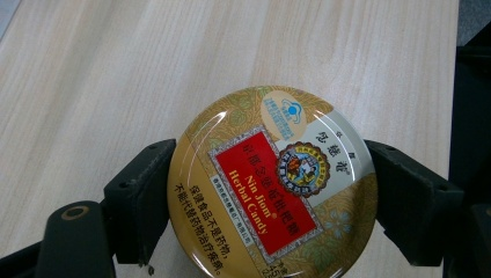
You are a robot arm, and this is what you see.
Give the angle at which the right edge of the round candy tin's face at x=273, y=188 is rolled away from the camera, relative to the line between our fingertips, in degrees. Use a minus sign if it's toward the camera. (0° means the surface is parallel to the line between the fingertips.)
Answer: -1
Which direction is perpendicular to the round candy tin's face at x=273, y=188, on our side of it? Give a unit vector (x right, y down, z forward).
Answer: x=-0.03, y=-0.13, z=-0.99
